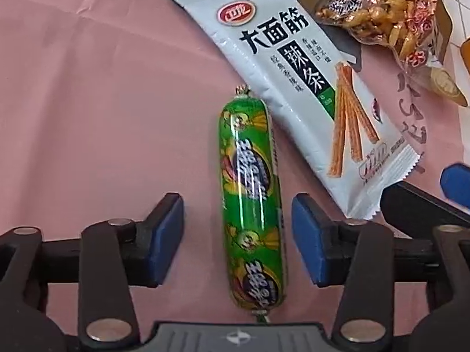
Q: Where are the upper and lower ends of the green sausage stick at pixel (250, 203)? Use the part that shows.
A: (243, 90) and (256, 315)
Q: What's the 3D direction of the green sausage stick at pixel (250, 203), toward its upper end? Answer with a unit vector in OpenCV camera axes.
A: x=-0.05, y=-0.97, z=0.22
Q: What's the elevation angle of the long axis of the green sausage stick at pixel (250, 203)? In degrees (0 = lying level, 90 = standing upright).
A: 1°
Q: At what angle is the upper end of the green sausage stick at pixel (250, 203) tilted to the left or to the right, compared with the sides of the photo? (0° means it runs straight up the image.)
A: To the left by 3°
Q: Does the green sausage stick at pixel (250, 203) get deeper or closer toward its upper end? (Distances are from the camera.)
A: Deeper
